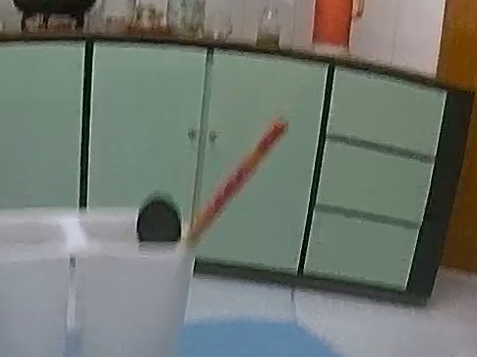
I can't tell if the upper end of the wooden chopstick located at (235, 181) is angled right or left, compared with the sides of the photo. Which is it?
Right

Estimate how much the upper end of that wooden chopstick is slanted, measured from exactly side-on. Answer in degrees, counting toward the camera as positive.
17

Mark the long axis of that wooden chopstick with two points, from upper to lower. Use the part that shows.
(286, 120) and (185, 243)

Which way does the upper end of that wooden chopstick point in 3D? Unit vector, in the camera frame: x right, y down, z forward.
(0.60, -0.75, -0.28)

